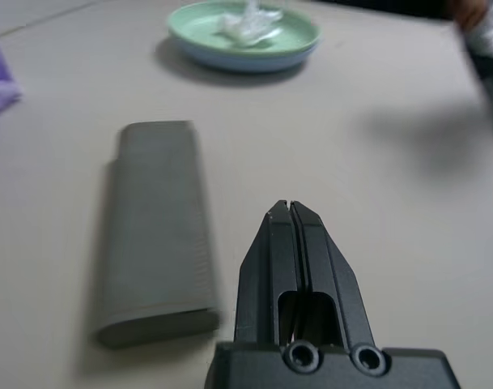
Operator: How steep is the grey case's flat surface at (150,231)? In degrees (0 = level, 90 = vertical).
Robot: 5 deg
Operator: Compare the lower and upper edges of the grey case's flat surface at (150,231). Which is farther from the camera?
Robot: The upper edge
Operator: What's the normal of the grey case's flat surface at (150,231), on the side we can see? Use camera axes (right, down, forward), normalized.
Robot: [0.15, -0.70, -0.70]
